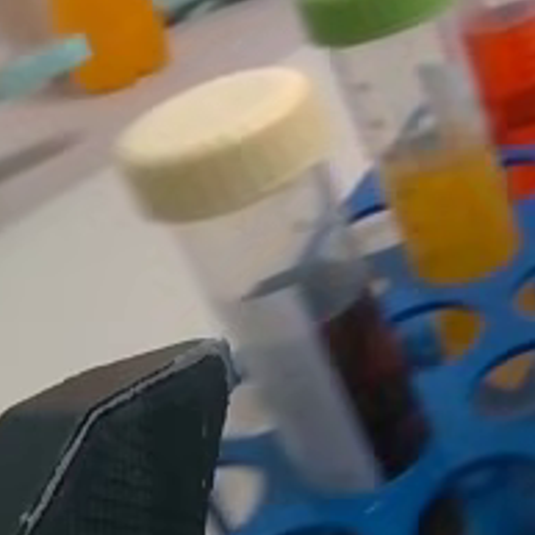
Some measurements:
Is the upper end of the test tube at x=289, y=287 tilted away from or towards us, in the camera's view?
towards
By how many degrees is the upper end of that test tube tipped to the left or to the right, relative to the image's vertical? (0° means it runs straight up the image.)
24° left
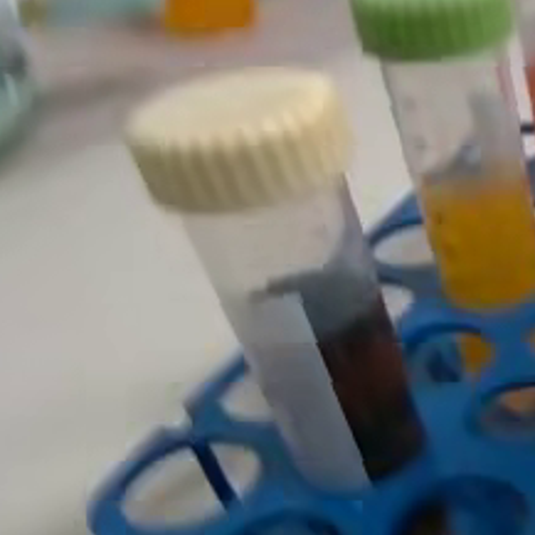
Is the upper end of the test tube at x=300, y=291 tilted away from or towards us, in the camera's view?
towards
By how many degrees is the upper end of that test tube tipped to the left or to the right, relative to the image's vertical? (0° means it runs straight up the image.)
22° left
